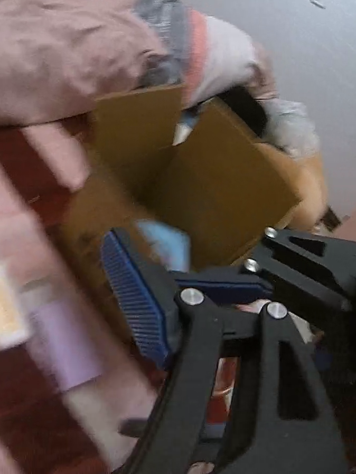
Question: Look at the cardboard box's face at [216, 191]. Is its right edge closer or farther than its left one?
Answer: Closer

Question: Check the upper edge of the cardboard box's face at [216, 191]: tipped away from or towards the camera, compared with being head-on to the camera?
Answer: Towards

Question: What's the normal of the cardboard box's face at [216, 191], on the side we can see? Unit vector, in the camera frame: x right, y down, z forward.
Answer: (-0.52, 0.33, -0.78)

